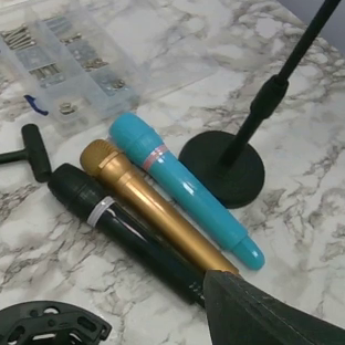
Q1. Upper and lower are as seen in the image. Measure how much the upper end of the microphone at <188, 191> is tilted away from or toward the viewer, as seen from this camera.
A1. 6° away

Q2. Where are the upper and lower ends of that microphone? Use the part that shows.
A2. <117, 119> and <263, 265>

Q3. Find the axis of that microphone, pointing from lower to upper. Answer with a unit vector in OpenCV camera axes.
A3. x=-0.70, y=-0.70, z=0.15

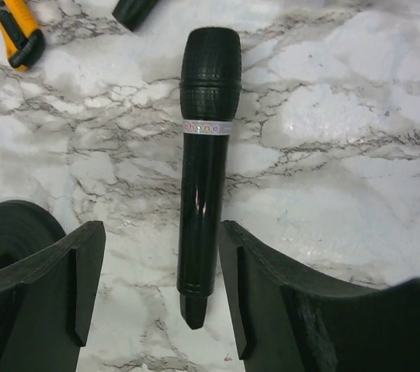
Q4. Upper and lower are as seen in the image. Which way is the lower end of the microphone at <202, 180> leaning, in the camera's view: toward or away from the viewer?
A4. away

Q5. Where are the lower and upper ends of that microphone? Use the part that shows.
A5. <191, 328> and <212, 27>

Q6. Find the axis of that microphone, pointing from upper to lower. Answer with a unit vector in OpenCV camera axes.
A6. x=-0.07, y=0.97, z=0.24

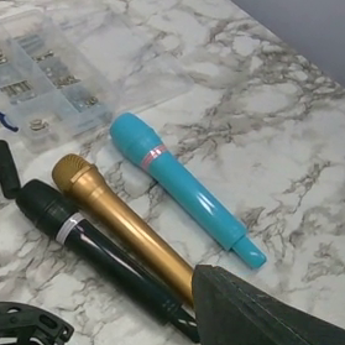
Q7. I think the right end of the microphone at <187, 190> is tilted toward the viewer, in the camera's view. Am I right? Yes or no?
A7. yes

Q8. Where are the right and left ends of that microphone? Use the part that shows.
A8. <262, 265> and <115, 119>

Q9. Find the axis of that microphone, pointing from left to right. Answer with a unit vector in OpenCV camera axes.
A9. x=0.69, y=0.69, z=-0.21

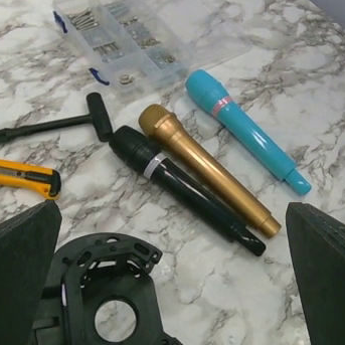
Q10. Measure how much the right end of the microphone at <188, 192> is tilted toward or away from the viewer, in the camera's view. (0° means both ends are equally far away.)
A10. 4° toward

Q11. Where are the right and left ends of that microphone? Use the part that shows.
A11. <262, 252> and <114, 132>

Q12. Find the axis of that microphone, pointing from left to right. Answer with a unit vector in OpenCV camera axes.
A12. x=0.77, y=0.62, z=-0.13

